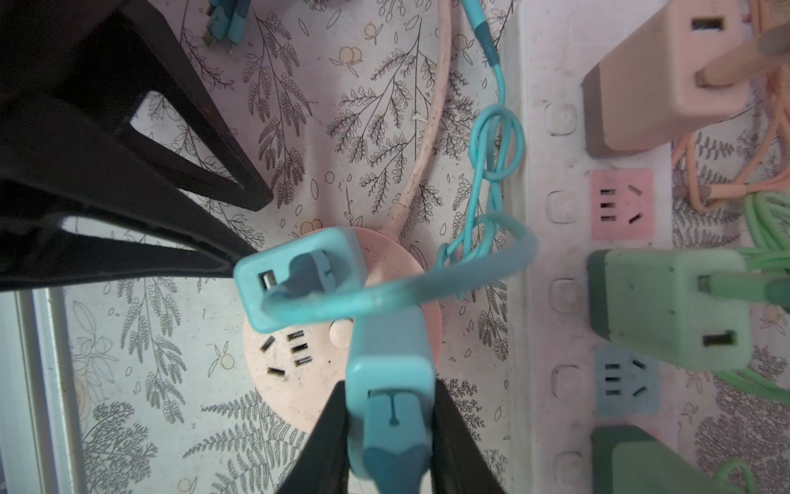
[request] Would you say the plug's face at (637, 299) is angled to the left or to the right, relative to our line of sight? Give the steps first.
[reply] Normal (right, down, forward): [-1.00, 0.03, -0.07]
Result: Left
